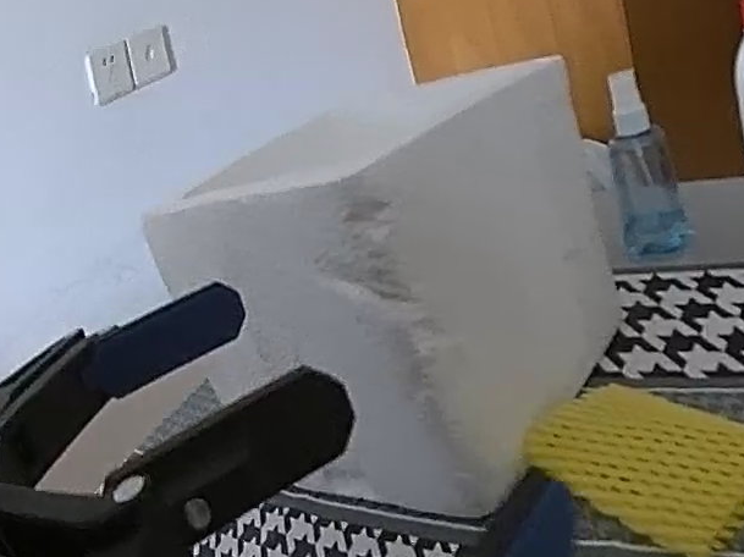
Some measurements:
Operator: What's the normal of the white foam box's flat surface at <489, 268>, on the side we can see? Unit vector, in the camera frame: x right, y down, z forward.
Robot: (0.70, -0.03, -0.71)
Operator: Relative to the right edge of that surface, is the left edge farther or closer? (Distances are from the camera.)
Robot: Closer.
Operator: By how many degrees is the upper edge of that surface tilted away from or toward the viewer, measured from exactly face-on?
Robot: Away from the viewer by 3°.
